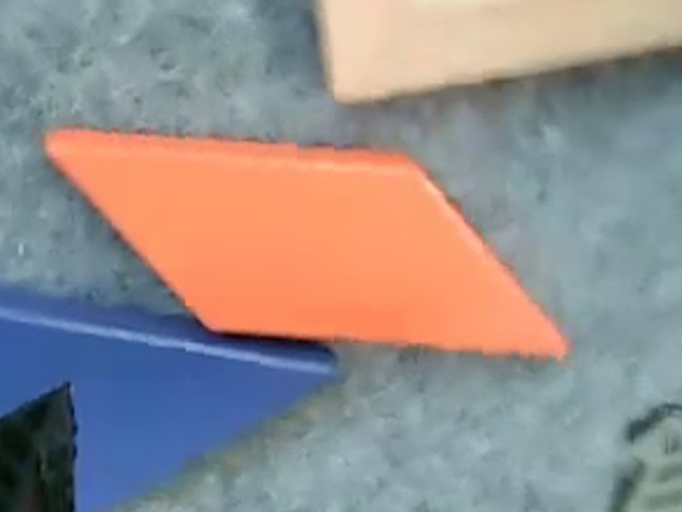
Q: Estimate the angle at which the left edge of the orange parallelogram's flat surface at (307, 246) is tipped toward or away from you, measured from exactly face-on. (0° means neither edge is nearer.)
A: 7 degrees toward
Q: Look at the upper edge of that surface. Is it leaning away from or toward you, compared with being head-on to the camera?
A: Toward
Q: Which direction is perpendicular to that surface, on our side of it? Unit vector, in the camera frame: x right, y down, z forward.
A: (0.15, 0.31, -0.94)
